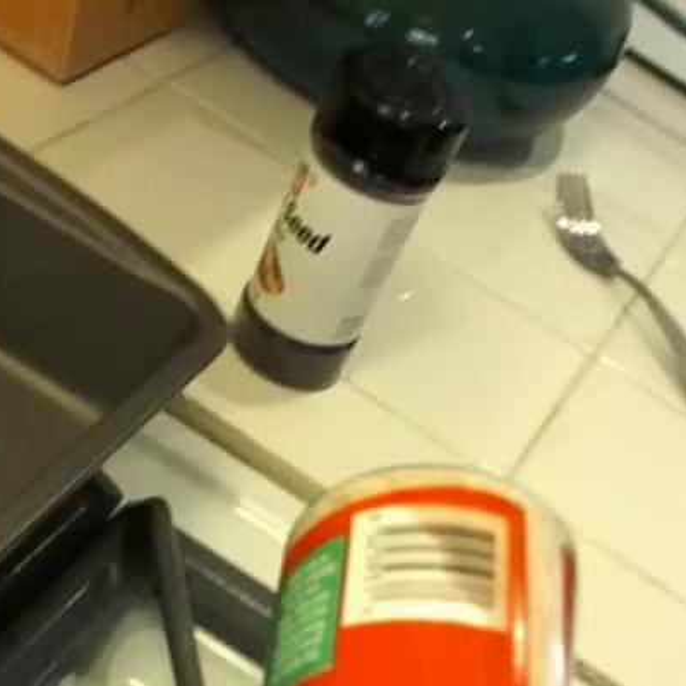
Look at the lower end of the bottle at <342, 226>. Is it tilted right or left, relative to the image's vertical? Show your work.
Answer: Ends: lower <270, 379>; upper <420, 59>
Result: Left.
